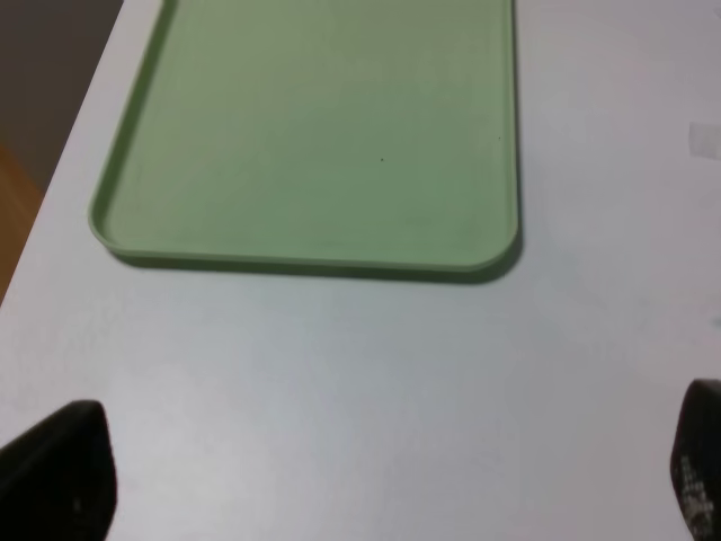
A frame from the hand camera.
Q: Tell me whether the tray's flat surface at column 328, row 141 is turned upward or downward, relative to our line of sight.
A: upward
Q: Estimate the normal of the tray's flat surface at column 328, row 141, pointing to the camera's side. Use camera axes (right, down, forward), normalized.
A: (-0.05, -0.51, -0.86)
